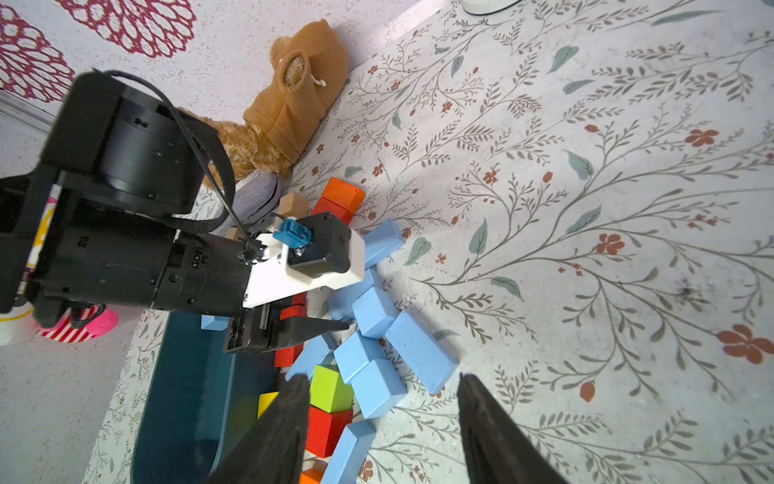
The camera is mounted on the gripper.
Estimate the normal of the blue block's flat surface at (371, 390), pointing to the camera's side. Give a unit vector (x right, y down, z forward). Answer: (-0.50, -0.38, -0.78)
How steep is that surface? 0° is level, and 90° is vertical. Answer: 1 degree
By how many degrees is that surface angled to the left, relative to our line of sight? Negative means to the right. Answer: 33
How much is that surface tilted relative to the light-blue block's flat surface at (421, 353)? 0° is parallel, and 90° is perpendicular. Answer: 1 degree
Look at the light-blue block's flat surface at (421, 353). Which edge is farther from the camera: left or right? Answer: left
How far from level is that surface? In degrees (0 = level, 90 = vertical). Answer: 1 degree
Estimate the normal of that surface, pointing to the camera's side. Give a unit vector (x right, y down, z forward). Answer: (-0.50, -0.36, -0.79)
